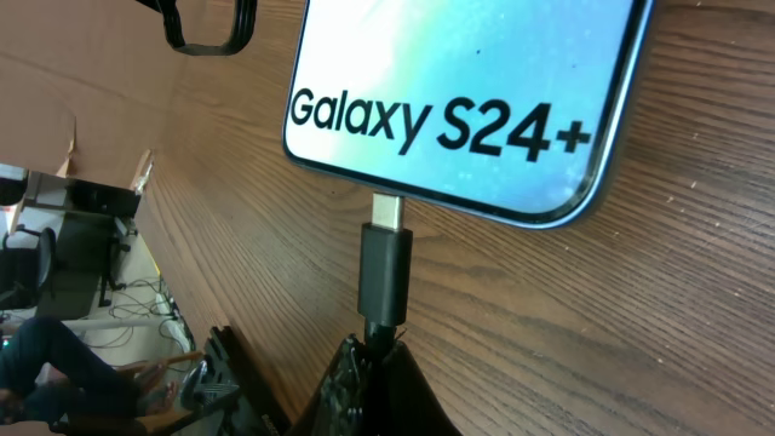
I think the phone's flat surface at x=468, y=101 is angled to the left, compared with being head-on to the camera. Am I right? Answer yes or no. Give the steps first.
Normal (right, down, forward): (-0.64, -0.04, -0.77)
Result: yes
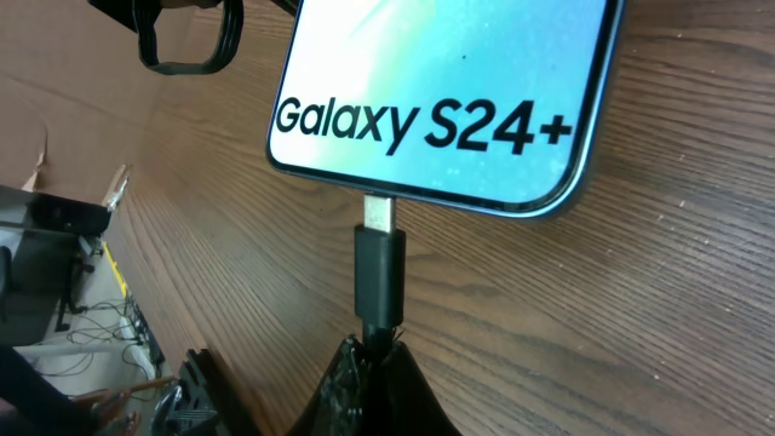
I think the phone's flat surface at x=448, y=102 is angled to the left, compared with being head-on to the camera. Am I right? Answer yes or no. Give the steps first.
Normal (right, down, forward): (-0.56, -0.13, -0.81)
Result: yes
